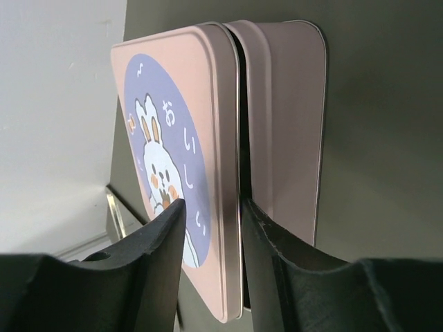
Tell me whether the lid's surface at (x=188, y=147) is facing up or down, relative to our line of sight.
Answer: down
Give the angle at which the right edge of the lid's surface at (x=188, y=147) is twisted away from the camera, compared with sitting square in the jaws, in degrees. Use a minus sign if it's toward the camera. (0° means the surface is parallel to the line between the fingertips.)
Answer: -58
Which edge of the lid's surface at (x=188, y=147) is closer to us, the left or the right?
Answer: right
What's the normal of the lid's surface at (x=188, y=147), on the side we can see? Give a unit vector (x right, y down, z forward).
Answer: (-0.84, 0.24, -0.49)
